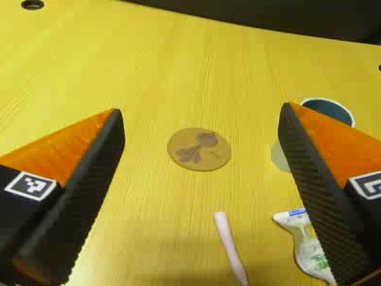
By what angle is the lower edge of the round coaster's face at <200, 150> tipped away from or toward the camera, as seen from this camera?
35° toward
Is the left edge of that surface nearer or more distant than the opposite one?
nearer
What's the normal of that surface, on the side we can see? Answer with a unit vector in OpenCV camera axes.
x=0.19, y=-0.58, z=-0.79
